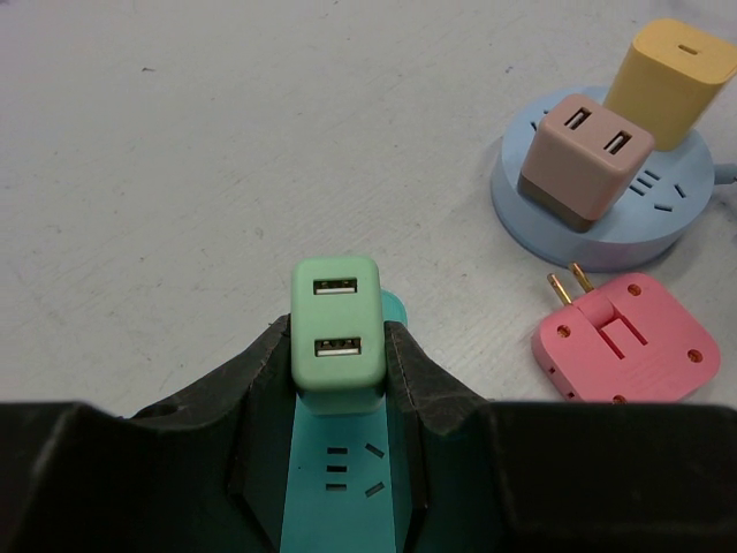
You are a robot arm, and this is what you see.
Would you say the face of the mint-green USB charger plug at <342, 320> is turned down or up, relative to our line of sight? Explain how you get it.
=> Normal (right, down, forward): x=0.02, y=-0.46, z=-0.89
Result: Up.
